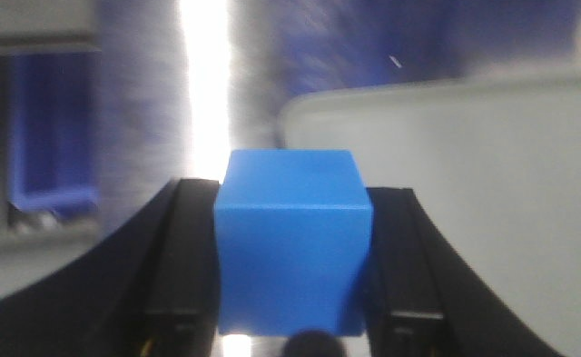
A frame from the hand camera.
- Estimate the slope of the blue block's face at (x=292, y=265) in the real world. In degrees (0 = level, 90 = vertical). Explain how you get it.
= Normal (right, down, forward): (0.00, 0.57, -0.82)
Up: (0.16, -0.42, -0.90)
Result: 60°.
